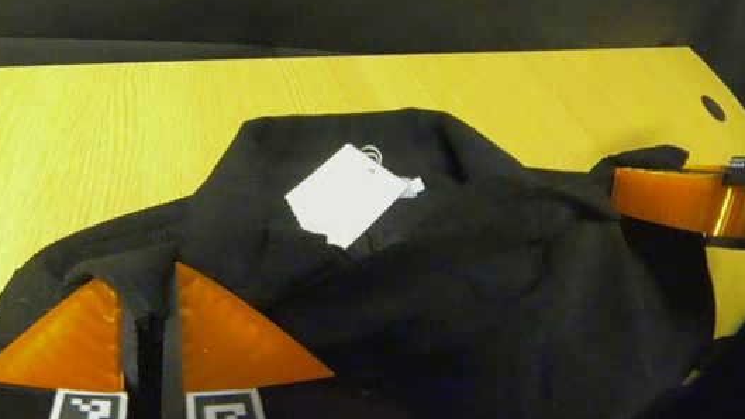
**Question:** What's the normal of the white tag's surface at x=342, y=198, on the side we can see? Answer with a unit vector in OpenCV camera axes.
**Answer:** (0.29, -0.50, -0.82)

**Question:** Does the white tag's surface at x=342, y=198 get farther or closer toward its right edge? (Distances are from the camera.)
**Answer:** Farther

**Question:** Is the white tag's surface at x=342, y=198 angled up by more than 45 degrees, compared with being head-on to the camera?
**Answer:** No

